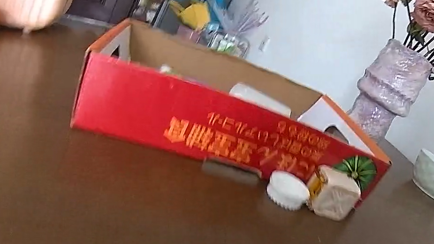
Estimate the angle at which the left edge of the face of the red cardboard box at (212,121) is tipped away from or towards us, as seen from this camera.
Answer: 5° towards us
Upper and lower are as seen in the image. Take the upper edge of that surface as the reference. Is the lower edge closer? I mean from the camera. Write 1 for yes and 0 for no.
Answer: 0
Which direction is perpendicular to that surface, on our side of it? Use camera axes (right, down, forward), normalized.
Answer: [0.09, 0.44, -0.89]
